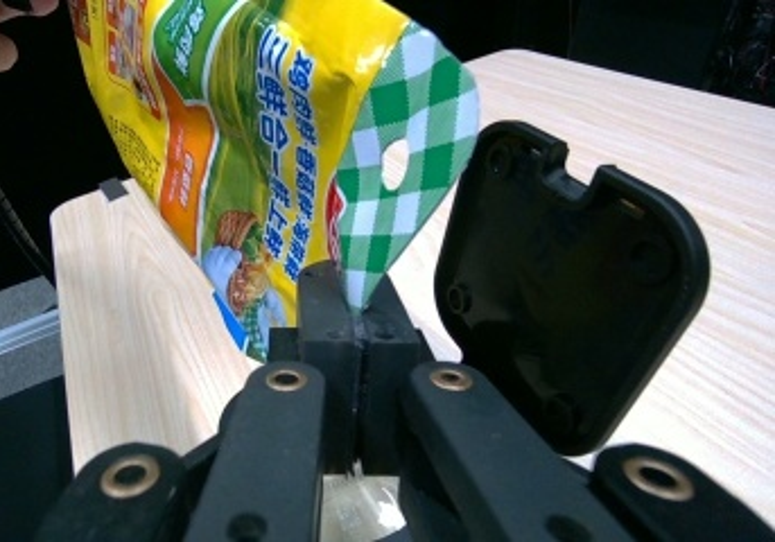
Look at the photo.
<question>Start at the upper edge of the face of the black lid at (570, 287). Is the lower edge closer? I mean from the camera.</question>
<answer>no</answer>
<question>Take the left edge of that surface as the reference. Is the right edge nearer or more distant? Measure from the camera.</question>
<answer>nearer</answer>
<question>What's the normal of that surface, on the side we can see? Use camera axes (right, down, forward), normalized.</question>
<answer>(-0.90, 0.13, -0.41)</answer>
